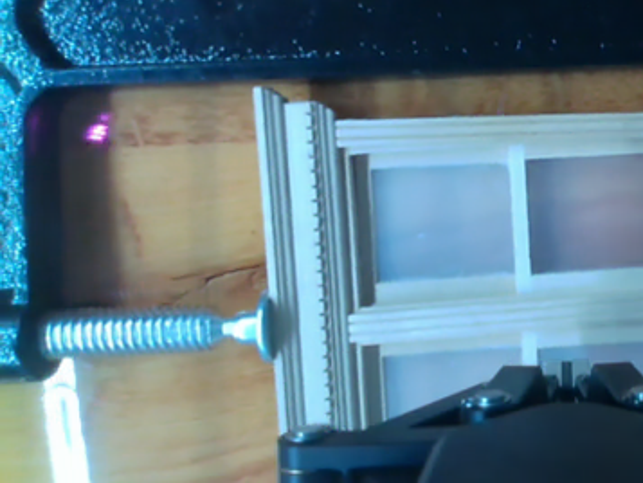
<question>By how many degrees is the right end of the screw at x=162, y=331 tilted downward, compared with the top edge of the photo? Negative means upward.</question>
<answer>-2</answer>
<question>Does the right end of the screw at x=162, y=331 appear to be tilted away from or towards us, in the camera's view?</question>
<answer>Towards</answer>
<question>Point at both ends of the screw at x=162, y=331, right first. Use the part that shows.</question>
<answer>x=273, y=327 and x=40, y=335</answer>
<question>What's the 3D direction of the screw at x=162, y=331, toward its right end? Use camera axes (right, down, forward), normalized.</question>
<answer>[0.98, -0.01, -0.21]</answer>
